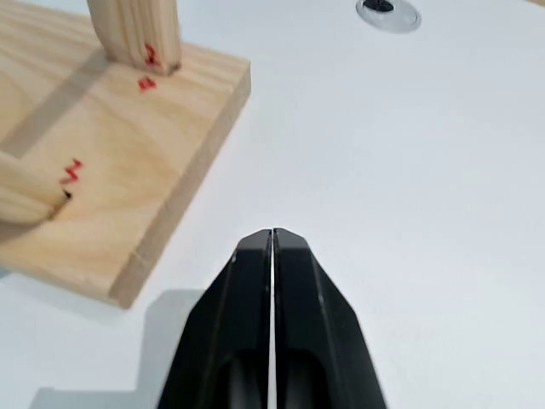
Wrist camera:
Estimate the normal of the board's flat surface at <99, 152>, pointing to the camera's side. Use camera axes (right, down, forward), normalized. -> x=0.08, y=-0.49, z=-0.87
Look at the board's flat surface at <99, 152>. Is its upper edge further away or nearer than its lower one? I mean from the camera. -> Further away.
